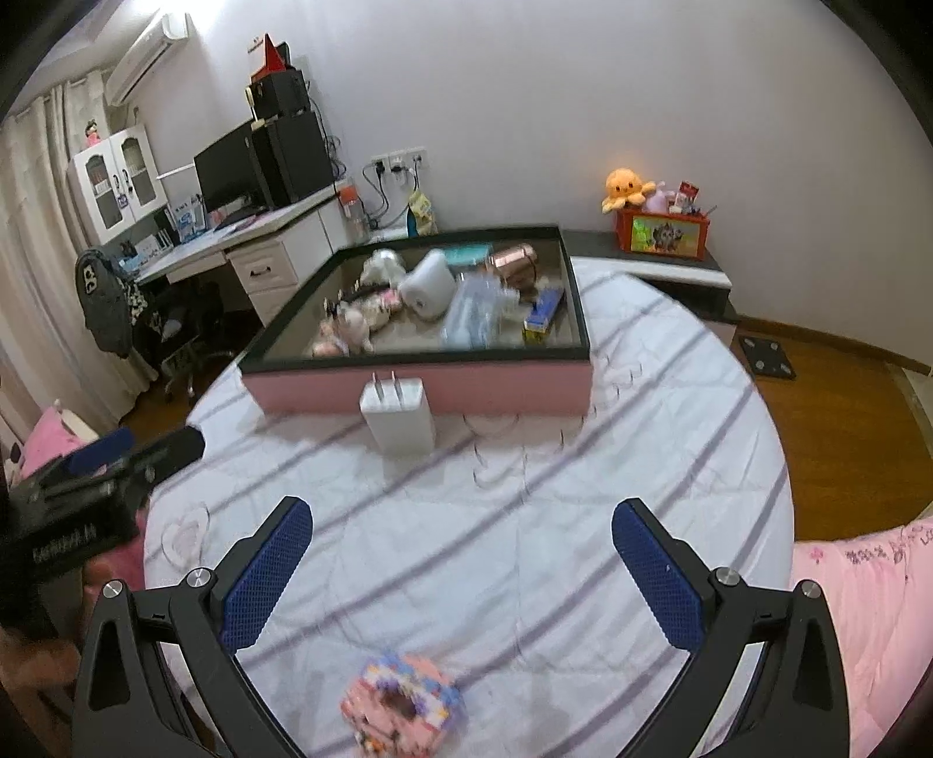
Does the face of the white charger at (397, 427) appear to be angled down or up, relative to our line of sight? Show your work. Normal (right, down, forward): (-0.11, 0.62, -0.77)
Result: Down.
